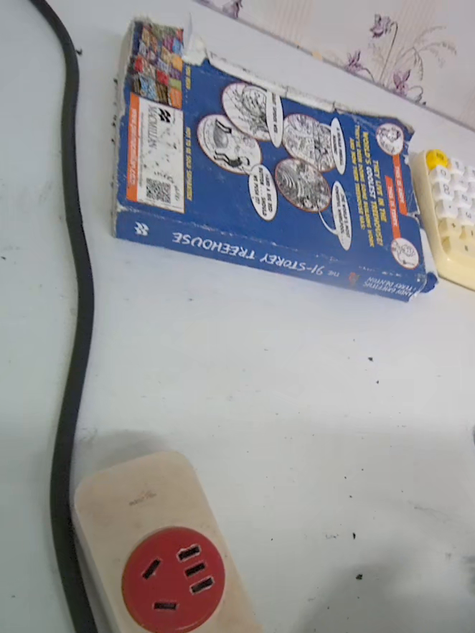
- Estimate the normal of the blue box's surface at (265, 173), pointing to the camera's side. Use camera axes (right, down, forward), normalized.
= (0.28, -0.49, -0.83)
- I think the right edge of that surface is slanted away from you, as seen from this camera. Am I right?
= Yep
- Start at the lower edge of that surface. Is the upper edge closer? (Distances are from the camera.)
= Nope
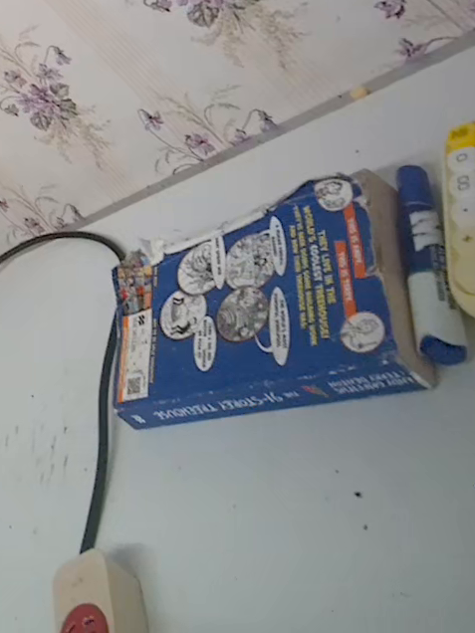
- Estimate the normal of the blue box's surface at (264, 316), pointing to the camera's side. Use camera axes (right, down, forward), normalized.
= (-0.62, -0.45, -0.65)
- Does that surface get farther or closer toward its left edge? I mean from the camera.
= Farther
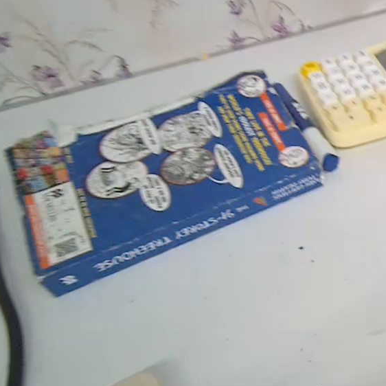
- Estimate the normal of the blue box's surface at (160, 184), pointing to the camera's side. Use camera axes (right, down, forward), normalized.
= (-0.29, -0.63, -0.72)
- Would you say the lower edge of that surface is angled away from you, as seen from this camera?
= Nope
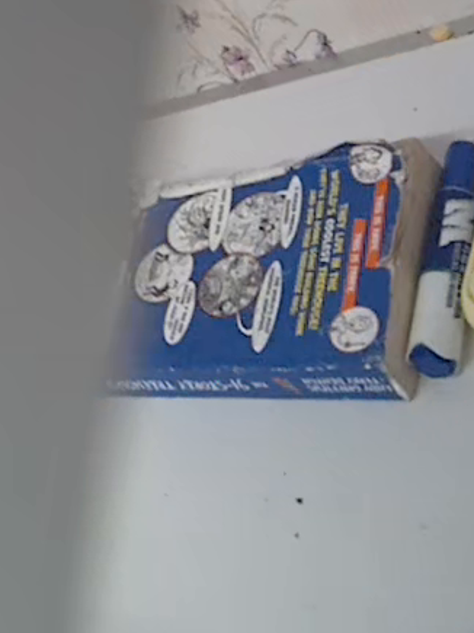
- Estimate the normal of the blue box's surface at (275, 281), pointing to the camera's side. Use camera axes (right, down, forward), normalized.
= (-0.53, -0.50, -0.69)
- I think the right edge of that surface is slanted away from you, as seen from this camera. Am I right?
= Nope
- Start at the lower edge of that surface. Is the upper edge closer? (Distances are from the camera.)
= Nope
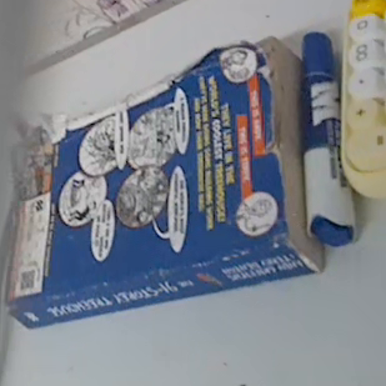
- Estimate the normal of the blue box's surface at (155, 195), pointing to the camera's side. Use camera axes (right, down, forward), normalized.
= (-0.60, -0.45, -0.66)
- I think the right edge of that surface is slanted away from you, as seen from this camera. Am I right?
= Nope
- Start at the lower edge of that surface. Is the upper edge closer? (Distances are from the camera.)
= Nope
